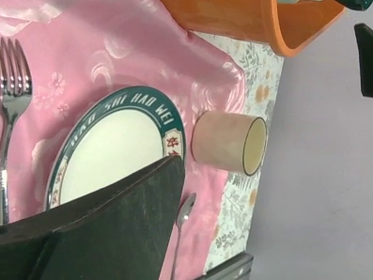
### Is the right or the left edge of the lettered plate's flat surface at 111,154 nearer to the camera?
left

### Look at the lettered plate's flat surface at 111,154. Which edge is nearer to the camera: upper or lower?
upper

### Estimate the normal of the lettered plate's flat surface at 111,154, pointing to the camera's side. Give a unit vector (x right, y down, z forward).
(0.85, 0.21, -0.49)

